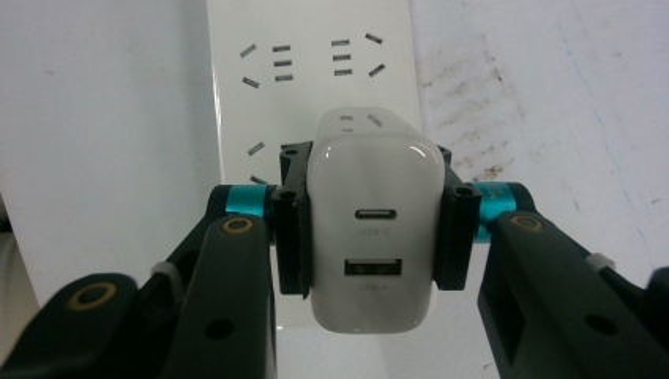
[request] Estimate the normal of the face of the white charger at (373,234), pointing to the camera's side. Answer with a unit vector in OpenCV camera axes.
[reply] x=0.01, y=0.32, z=-0.95
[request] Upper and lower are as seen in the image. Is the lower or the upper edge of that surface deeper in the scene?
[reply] Lower.
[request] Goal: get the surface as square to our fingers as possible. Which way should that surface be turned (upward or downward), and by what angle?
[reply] Turn it 1 degree up.
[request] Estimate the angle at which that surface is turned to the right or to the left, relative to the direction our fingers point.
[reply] 0 degrees.
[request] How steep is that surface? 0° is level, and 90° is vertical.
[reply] 19 degrees.
